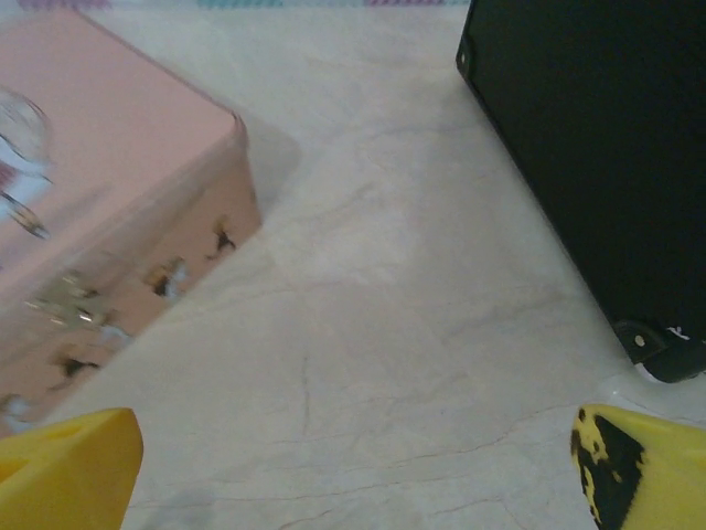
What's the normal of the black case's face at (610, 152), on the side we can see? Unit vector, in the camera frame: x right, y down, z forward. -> x=-0.97, y=0.21, z=-0.14
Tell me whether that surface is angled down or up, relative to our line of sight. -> Down
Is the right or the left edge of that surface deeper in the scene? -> Left
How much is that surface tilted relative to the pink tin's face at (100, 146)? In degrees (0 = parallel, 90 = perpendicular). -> 87 deg
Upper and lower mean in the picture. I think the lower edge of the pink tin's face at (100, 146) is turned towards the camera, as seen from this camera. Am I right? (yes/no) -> Yes
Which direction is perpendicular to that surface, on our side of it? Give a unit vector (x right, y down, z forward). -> x=0.06, y=-0.51, z=-0.86
